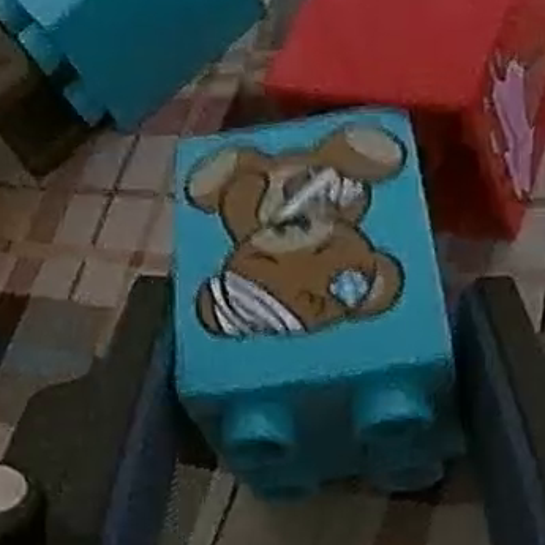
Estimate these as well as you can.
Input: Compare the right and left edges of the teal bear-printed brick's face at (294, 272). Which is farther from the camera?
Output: left
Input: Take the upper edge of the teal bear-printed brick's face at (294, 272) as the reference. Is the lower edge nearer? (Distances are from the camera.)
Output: yep
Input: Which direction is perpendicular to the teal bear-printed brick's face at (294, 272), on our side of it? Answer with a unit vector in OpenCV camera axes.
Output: [-0.23, -0.51, -0.83]
